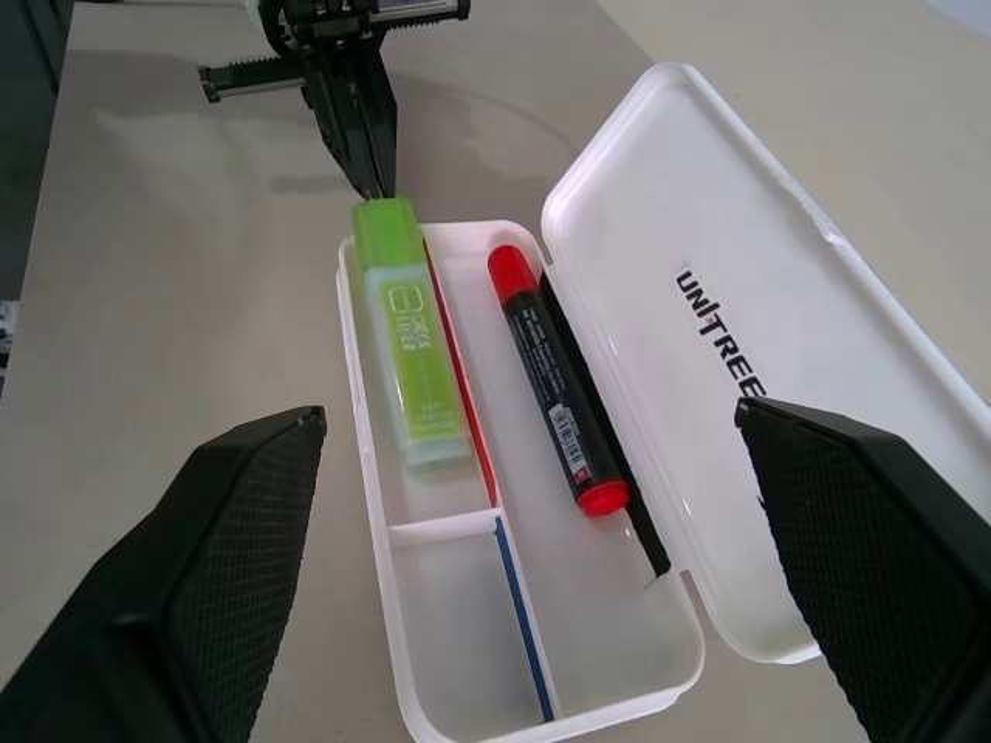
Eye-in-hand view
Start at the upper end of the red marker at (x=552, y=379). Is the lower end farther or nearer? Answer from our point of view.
nearer
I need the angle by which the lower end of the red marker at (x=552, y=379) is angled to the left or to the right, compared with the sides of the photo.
to the right by 23 degrees
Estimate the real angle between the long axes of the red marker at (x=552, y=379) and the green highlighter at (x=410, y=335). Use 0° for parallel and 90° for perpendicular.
10 degrees
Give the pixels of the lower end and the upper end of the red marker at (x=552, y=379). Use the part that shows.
(x=610, y=513) and (x=496, y=248)
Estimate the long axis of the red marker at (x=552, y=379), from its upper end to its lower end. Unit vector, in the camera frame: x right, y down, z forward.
[0.29, 0.79, -0.54]
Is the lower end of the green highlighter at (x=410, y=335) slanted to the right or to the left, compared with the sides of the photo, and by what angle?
to the right by 12 degrees
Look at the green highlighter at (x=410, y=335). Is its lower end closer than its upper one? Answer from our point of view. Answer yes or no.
yes
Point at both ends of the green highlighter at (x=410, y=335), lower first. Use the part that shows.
(x=439, y=466) and (x=381, y=199)
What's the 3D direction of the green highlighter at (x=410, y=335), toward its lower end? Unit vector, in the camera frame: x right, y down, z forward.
[0.24, 0.88, -0.41]
